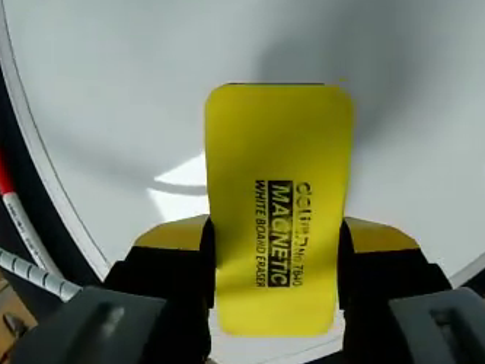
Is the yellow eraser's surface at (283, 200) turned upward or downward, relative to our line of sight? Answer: Down
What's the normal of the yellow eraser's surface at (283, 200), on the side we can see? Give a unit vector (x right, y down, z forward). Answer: x=-0.13, y=0.29, z=-0.95
